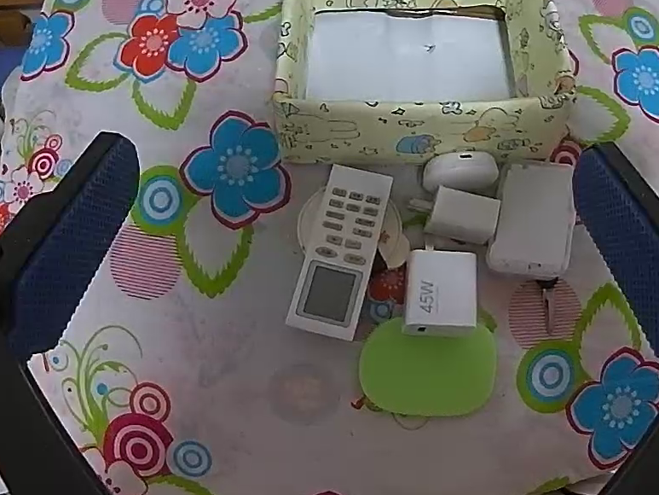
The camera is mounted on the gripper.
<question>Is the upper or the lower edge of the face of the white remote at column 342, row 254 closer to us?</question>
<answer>Lower.</answer>
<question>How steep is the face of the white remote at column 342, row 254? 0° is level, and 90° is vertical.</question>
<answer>1°.</answer>
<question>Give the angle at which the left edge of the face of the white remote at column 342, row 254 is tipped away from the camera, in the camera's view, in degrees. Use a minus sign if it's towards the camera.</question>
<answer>0</answer>
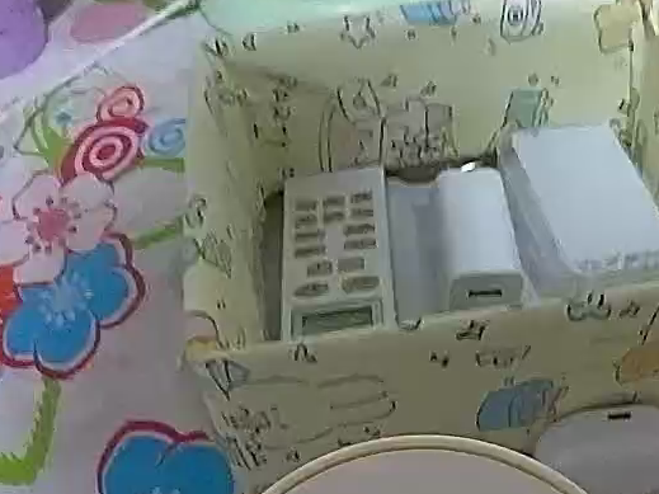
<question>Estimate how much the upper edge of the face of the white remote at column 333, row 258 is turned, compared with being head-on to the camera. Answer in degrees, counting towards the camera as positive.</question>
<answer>-38</answer>
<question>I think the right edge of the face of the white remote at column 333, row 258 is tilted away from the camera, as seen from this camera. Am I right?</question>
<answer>No.</answer>
